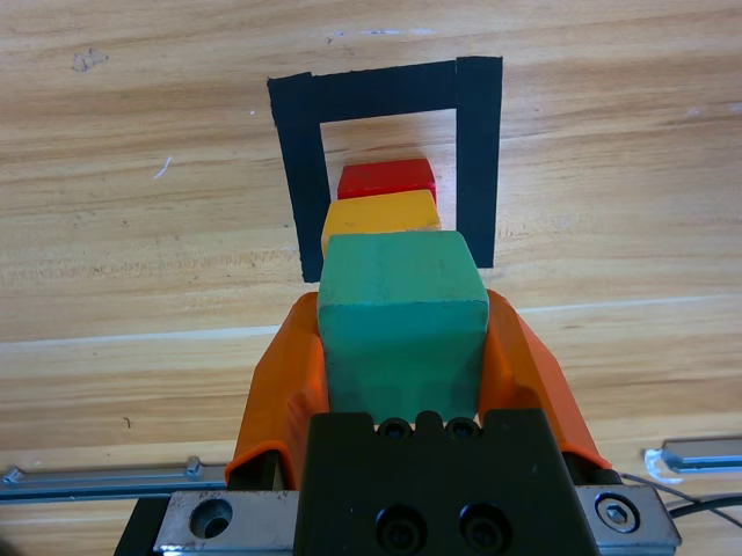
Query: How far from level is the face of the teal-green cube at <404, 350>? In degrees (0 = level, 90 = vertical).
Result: 2 deg
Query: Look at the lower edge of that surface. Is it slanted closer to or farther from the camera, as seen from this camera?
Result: farther
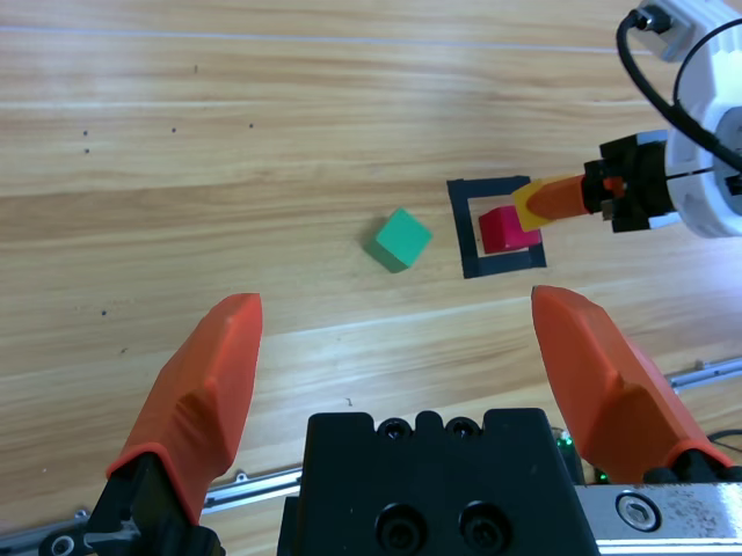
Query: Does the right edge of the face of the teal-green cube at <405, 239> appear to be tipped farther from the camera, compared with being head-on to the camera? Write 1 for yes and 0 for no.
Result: 1
